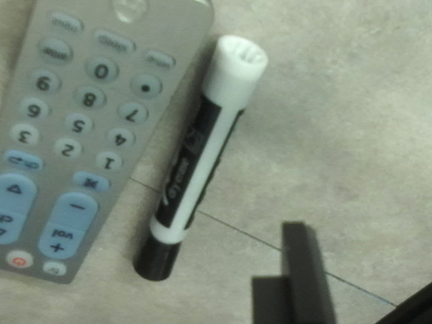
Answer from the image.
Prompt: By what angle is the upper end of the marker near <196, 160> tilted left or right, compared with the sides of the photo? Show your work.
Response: Ends: upper <247, 39>; lower <146, 278>
Result: Right by 23°.

